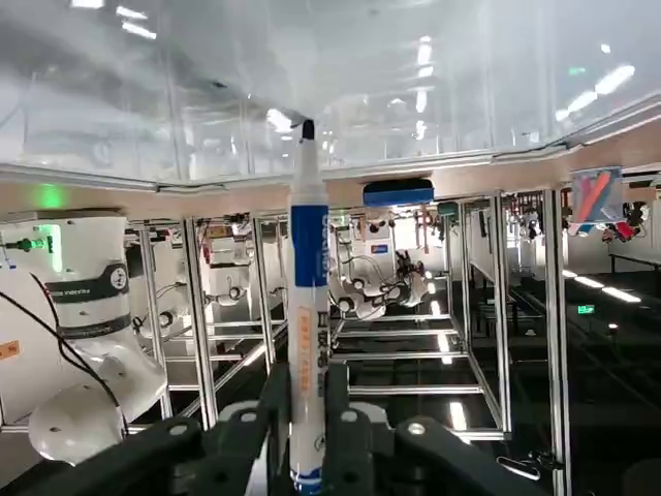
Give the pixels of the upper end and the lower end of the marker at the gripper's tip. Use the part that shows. (309,121) and (306,494)
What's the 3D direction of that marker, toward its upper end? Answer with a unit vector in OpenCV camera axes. [0.02, -0.99, -0.12]
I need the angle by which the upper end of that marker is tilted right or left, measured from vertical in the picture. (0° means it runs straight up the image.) Right by 1°
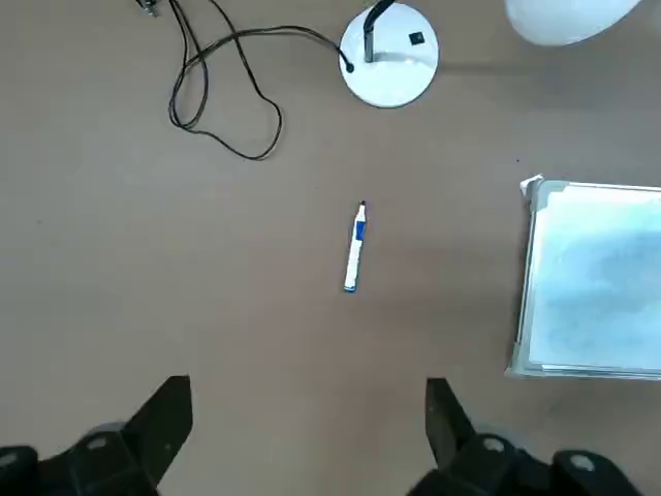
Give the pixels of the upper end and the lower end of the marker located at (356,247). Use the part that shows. (363,201) and (348,292)
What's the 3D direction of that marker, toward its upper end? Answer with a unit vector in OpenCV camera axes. [0.16, -0.99, -0.07]
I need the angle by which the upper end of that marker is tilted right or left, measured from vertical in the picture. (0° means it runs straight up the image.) Right by 9°
